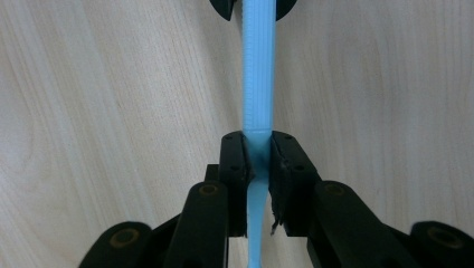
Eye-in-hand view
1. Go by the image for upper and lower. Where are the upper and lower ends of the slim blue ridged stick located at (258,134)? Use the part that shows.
(259,0) and (256,267)
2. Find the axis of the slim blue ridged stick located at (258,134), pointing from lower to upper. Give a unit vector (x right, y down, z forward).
(-0.01, -0.96, -0.26)
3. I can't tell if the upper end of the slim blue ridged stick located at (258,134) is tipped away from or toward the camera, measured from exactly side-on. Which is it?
Toward.
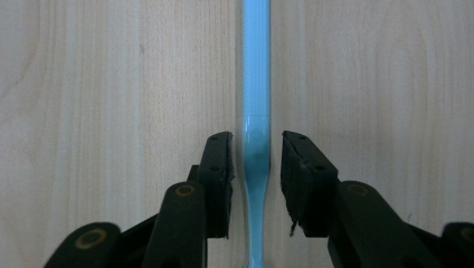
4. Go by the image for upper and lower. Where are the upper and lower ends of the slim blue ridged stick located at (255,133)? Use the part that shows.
(255,0) and (255,267)
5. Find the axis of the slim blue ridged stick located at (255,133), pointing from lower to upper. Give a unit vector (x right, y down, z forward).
(0.00, -1.00, 0.01)
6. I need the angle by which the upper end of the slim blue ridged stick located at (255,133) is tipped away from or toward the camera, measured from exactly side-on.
0 degrees.
